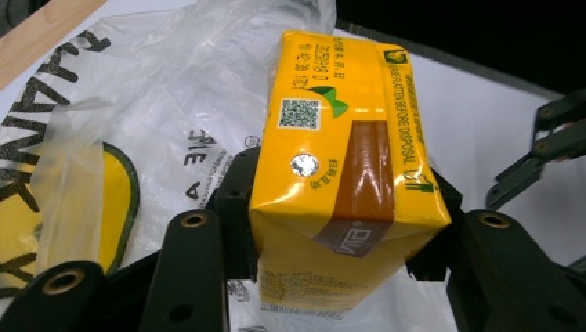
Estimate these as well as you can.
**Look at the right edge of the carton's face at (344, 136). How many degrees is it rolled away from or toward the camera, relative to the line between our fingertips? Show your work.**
Normal (right, down, forward): x=0.07, y=-0.52, z=-0.85
Line between the fingertips: x=1.00, y=0.00, z=0.00
Result: Away from the camera by 4 degrees.

